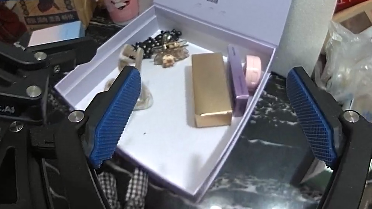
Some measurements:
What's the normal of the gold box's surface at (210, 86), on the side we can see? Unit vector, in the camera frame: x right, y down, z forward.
(-0.11, -0.50, -0.86)

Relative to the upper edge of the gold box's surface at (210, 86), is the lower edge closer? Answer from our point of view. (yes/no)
Yes

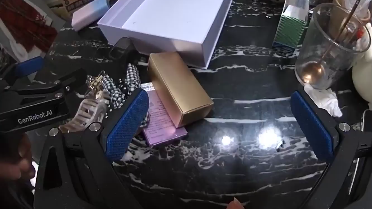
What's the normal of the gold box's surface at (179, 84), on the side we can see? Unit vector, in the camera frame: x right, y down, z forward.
(0.25, -0.56, -0.79)

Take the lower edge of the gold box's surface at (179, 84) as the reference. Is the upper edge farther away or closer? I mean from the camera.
Farther away

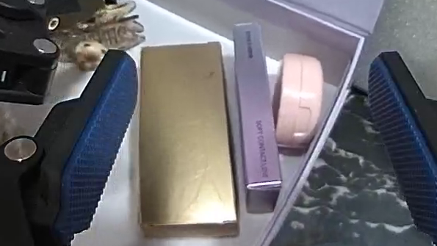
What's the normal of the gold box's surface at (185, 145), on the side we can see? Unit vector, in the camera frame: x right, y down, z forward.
(-0.07, -0.40, -0.91)

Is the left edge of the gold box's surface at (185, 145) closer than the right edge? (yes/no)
No

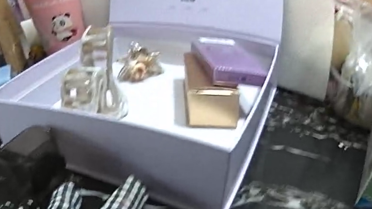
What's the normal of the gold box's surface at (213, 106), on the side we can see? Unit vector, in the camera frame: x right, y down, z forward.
(0.06, 0.45, -0.89)

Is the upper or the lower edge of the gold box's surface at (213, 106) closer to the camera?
The upper edge

